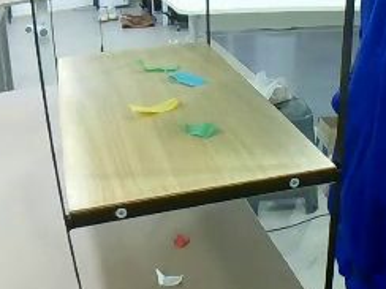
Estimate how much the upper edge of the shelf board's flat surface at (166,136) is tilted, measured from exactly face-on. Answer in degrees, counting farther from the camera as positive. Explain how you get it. Normal (right, down, forward): (-0.05, -0.91, -0.42)
Result: 66
